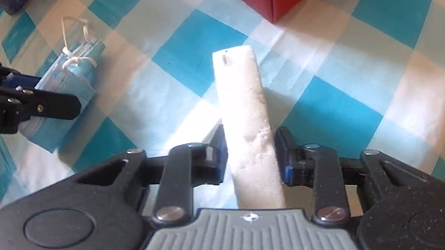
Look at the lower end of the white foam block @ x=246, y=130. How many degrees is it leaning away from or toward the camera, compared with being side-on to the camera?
11° toward
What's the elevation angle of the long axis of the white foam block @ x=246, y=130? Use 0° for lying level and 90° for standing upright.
2°
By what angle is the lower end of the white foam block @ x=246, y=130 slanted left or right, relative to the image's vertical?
12° right
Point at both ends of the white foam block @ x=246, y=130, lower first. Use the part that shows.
x=264, y=212 and x=229, y=48
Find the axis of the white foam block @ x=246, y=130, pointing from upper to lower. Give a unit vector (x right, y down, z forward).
(0.18, 0.96, -0.22)
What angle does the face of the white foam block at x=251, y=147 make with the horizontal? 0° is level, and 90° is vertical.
5°
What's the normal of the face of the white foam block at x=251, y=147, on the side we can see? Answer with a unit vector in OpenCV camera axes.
(-0.14, -0.20, -0.97)
